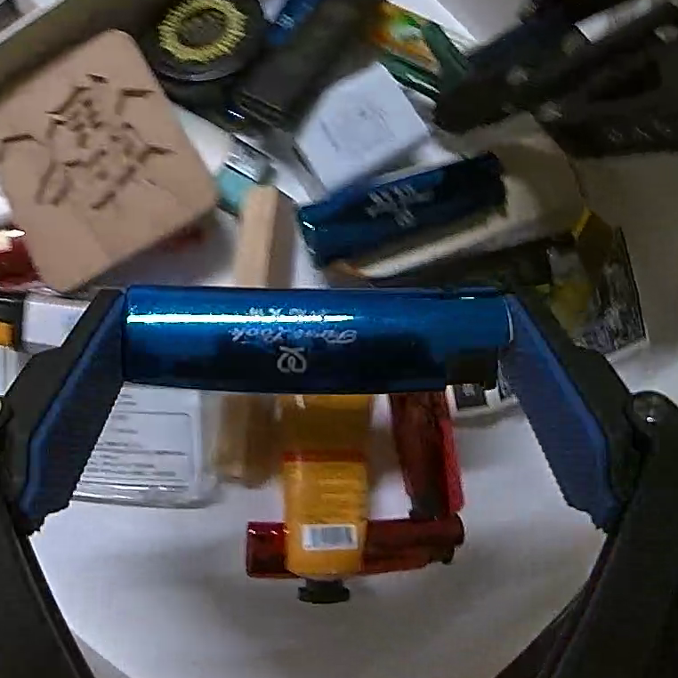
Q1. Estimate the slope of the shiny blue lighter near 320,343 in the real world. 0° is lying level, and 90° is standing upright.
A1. 11°.

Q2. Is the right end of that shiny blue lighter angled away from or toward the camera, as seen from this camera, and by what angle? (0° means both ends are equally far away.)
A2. 0°.

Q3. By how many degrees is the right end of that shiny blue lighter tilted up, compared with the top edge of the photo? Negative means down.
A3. -1

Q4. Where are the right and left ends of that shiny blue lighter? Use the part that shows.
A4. 518,337 and 123,333

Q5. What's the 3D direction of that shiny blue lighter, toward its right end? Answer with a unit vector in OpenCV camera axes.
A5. x=1.00, y=0.01, z=0.04

